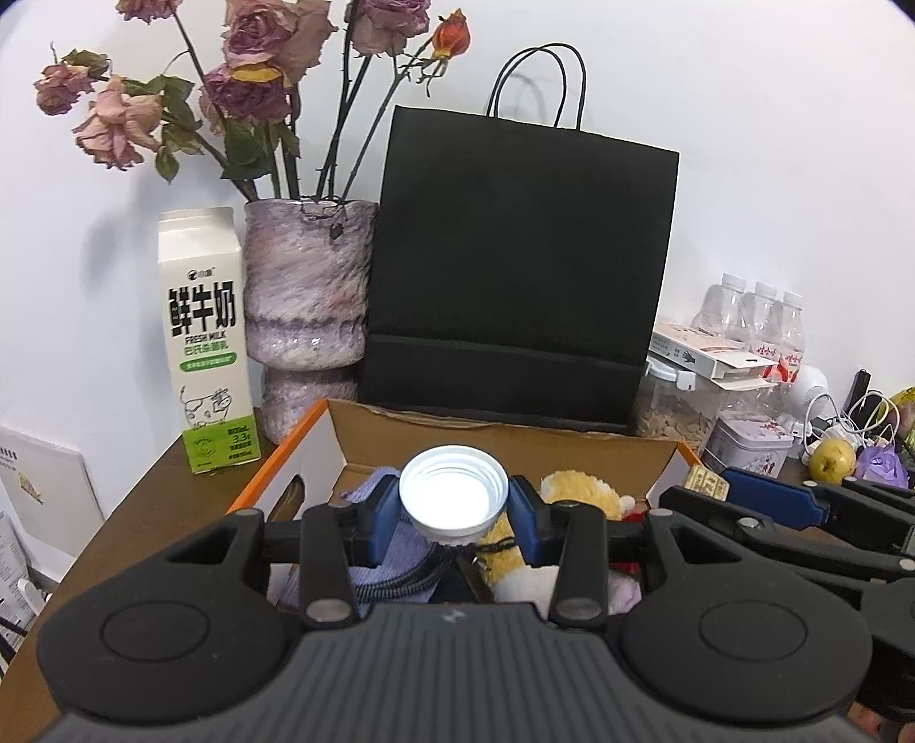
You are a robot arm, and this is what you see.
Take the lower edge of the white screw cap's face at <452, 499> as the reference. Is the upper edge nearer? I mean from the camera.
No
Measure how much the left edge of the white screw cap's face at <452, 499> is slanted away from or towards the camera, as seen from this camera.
0°
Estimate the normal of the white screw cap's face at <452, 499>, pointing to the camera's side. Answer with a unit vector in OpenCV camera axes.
(0.01, -0.74, -0.67)
